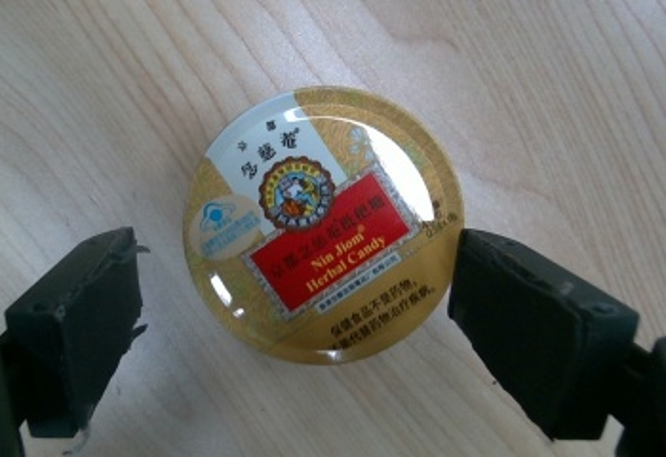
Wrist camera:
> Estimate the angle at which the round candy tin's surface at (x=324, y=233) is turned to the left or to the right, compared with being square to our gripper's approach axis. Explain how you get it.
Normal (right, down, forward): (0.16, 0.16, -0.97)
Fingers: (-0.17, -0.31, 0.94)
Result: 0°.
